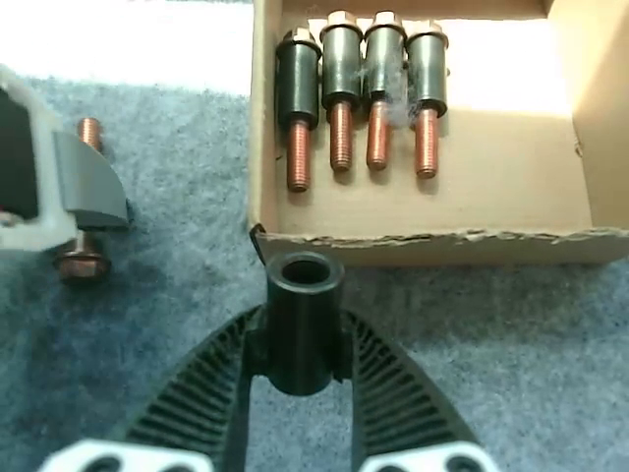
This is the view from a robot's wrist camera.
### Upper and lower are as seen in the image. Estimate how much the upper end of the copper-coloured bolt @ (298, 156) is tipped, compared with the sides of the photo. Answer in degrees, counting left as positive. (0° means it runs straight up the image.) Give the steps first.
Ends: upper (299, 119); lower (298, 192)
Result: -1

